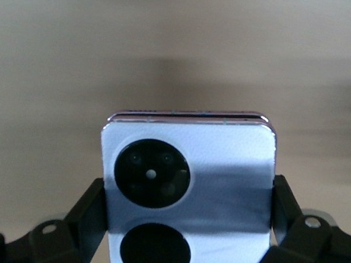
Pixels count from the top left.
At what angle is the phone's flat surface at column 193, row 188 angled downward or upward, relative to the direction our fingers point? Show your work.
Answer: Normal (right, down, forward): [-0.10, 0.35, -0.93]
Fingers: [0.10, -0.30, 0.95]
Result: down by 3°
